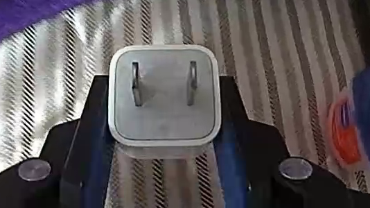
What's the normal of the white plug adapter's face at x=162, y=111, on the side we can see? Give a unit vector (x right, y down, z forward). (0.13, -0.33, -0.93)
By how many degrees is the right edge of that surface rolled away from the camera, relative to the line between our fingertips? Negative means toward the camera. 4
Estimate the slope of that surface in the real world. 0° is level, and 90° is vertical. 7°
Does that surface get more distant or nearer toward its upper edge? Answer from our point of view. more distant
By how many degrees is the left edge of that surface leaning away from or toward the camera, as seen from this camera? 5° toward the camera
